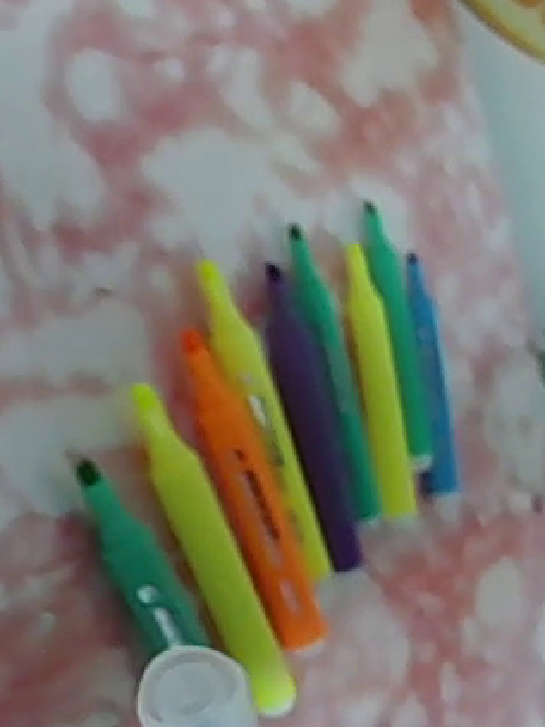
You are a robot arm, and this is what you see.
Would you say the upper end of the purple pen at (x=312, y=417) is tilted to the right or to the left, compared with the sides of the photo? left
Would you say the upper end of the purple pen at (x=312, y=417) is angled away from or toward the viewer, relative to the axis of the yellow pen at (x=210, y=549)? away
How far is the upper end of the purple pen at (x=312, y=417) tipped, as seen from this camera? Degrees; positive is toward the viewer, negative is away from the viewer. 5
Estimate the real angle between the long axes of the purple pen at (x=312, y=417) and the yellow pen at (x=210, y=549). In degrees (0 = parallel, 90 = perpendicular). 18°
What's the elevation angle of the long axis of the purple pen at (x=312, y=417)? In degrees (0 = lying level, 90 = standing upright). 3°
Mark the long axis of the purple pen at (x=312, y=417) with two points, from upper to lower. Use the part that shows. (x=270, y=265) and (x=349, y=569)
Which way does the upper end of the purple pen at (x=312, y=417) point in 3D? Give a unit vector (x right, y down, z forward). [-0.27, -0.96, -0.03]
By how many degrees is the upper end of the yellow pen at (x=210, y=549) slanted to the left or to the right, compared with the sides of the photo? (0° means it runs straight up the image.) 24° left
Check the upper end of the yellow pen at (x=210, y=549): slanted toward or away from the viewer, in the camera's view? toward
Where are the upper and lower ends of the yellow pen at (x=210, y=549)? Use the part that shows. (x=135, y=385) and (x=282, y=712)
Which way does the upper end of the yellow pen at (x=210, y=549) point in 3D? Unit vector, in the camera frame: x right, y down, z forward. [-0.38, -0.88, -0.30]
